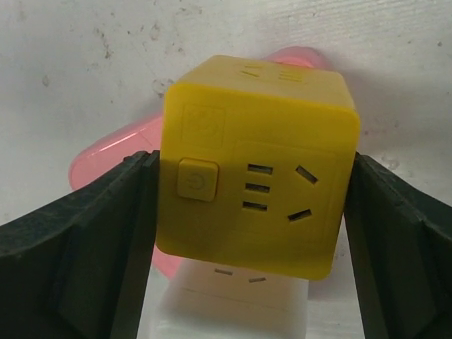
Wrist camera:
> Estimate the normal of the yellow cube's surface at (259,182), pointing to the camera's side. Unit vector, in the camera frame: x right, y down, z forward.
(-0.20, 0.32, -0.92)
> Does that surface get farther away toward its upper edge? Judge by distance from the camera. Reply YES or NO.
NO
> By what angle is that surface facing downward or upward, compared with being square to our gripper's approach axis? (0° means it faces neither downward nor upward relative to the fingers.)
39 degrees up
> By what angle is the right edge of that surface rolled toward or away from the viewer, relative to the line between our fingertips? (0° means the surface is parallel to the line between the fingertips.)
7 degrees toward
